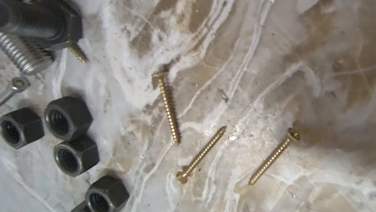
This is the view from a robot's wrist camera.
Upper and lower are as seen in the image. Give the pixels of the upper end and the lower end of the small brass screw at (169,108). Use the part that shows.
(159,71) and (178,144)
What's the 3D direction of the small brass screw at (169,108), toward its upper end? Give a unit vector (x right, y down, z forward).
x=-0.24, y=-0.95, z=-0.20
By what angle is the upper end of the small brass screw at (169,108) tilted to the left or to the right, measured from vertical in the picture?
to the left by 14°
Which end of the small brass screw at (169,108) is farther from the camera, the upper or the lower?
the lower end
